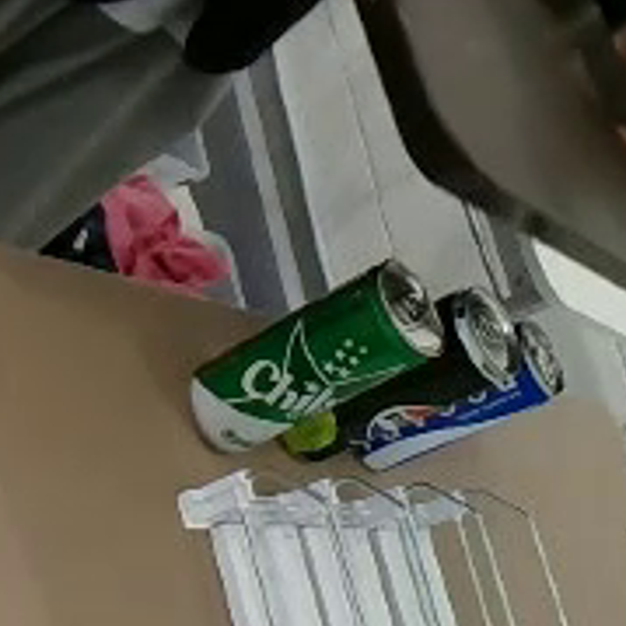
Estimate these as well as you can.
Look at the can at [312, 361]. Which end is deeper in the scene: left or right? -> The left end.
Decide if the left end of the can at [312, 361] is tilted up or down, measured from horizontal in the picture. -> Down.
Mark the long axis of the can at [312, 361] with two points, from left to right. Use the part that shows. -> [197, 424] and [428, 299]
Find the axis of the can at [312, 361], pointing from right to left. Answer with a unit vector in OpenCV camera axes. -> x=-0.78, y=0.43, z=0.46
